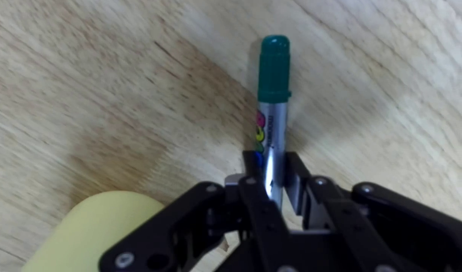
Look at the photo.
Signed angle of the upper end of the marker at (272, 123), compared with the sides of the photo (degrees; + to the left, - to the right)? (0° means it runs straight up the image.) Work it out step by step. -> Ends: upper (275, 35); lower (269, 207)
Result: -2
